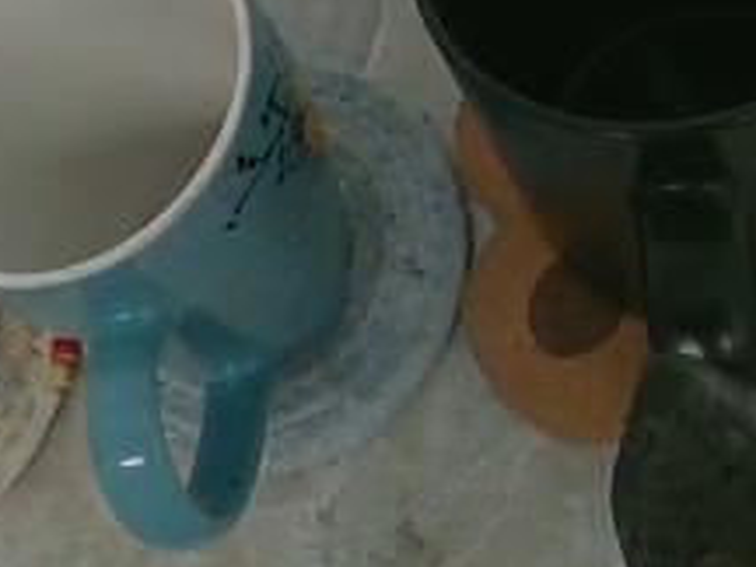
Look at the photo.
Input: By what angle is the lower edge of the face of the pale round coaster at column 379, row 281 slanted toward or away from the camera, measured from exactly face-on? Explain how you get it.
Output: Normal (right, down, forward): x=-0.29, y=-0.34, z=-0.89
Result: 21 degrees toward
